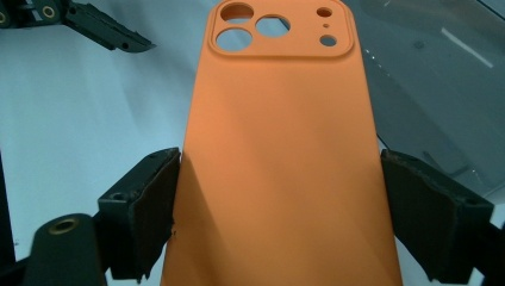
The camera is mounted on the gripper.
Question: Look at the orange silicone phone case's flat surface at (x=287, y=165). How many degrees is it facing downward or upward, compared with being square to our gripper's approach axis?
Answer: upward by 43°

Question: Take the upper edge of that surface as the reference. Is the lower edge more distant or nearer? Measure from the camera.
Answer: nearer

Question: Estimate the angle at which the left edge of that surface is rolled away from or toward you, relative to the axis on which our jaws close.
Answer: away from me by 3°

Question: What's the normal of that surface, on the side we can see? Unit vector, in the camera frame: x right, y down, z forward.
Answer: (-0.05, -0.42, -0.91)

